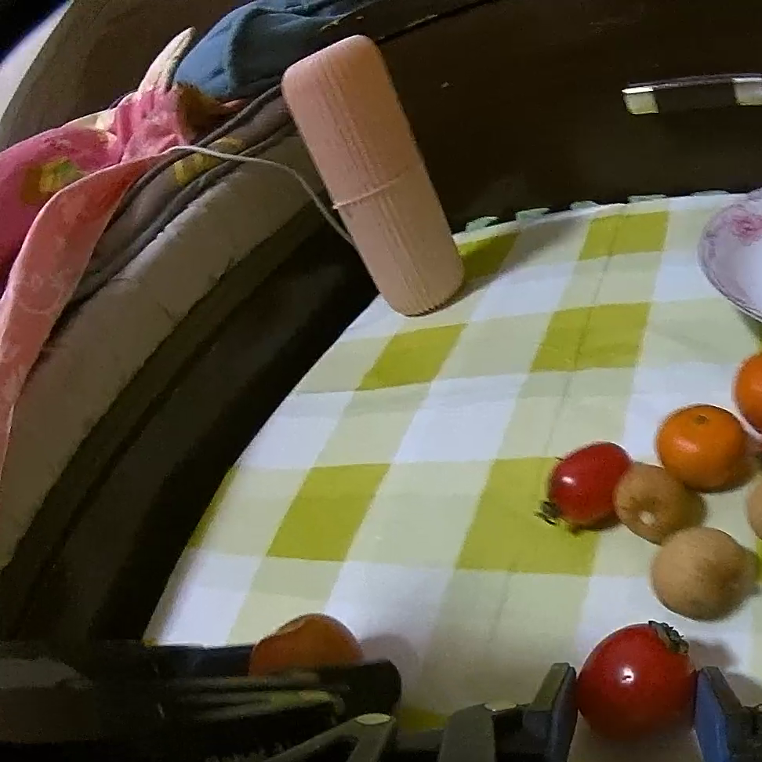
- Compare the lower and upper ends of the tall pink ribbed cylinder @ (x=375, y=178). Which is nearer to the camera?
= The upper end
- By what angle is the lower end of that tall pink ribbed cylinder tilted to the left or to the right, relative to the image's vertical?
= To the right by 24 degrees
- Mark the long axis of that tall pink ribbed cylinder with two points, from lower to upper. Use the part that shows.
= (x=437, y=309) and (x=320, y=50)
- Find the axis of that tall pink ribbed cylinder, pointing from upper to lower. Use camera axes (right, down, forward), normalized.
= (0.47, 0.74, 0.47)
